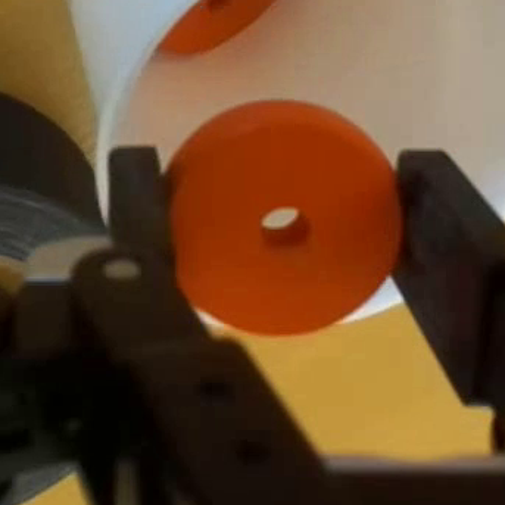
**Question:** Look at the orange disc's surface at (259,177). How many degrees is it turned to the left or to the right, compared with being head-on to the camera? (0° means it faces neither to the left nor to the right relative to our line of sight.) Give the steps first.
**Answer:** Normal (right, down, forward): x=0.17, y=0.41, z=-0.90
Result: 11° right

